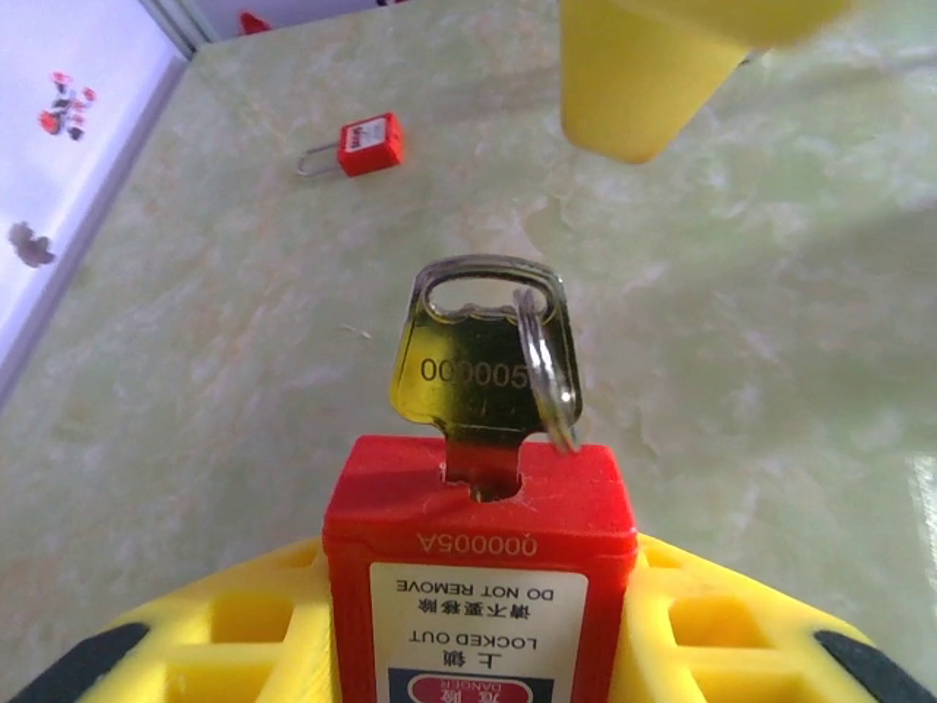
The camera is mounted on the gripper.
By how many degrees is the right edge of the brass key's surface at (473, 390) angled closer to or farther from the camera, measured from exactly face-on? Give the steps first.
Normal (right, down, forward): [-0.08, 0.03, -1.00]
Result: Closer to the camera by 4 deg
